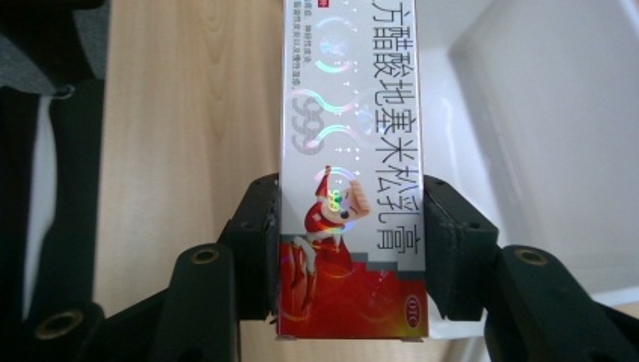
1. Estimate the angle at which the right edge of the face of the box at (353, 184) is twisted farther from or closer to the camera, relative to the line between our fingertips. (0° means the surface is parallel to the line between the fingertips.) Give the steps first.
Normal (right, down, forward): [-0.02, -0.18, -0.98]
Line between the fingertips: [1.00, 0.01, 0.01]
Result: Closer by 2 degrees
